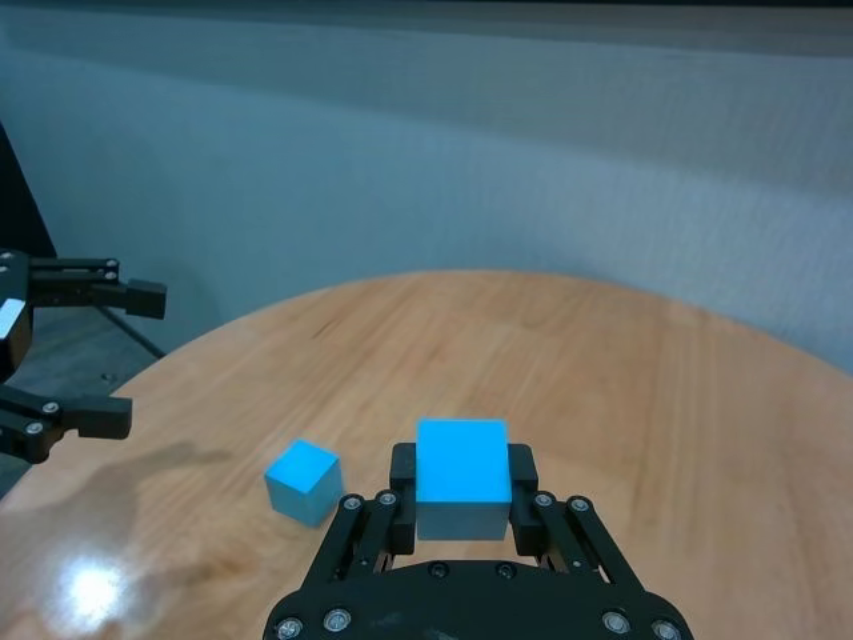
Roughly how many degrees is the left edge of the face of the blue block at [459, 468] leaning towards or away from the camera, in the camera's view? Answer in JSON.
{"direction": "towards", "degrees": 4}

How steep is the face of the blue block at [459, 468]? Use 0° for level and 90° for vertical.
10 degrees

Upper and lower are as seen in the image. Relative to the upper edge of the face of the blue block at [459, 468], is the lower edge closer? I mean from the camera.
yep

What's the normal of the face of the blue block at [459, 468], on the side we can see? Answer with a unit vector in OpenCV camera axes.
[0.02, -0.74, -0.68]

